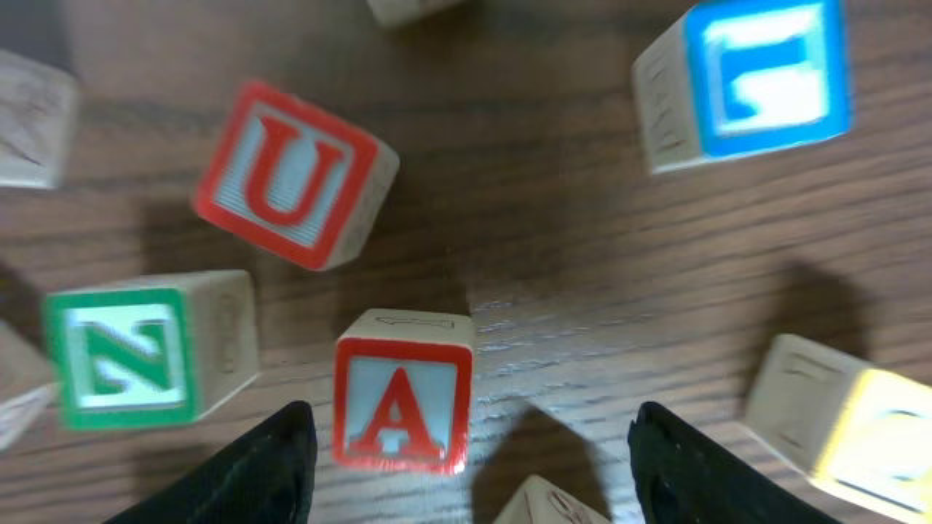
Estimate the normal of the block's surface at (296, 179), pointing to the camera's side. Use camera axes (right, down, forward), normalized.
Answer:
[0.02, 0.09, -1.00]
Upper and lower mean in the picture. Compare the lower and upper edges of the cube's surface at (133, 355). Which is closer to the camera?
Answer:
Upper
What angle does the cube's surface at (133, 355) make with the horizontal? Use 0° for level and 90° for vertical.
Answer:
0 degrees
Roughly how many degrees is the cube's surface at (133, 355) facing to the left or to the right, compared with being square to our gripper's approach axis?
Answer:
0 degrees
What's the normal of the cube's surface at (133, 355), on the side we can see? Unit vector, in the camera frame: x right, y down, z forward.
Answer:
[-0.01, 0.09, -1.00]
